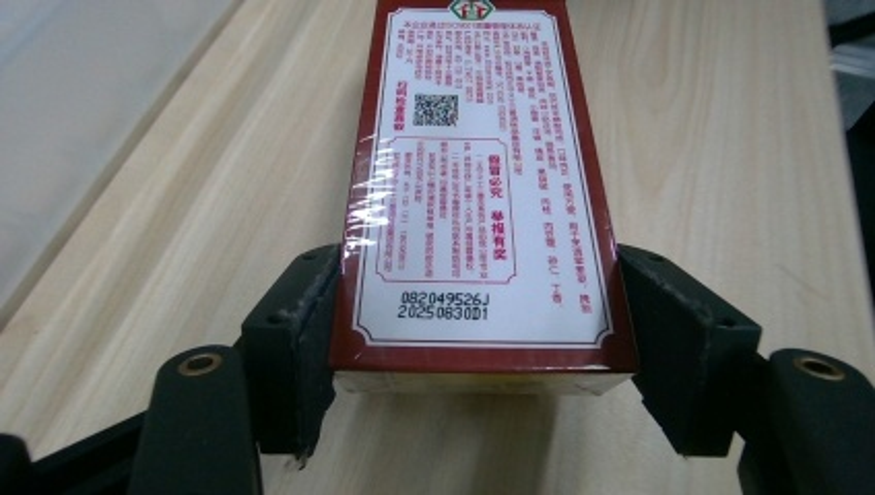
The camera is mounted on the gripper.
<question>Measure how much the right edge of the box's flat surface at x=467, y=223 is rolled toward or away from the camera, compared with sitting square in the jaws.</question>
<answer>0°.</answer>
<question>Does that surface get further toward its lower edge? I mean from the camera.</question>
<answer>No.</answer>
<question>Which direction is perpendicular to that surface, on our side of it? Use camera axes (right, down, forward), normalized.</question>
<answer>(0.00, -0.48, -0.88)</answer>
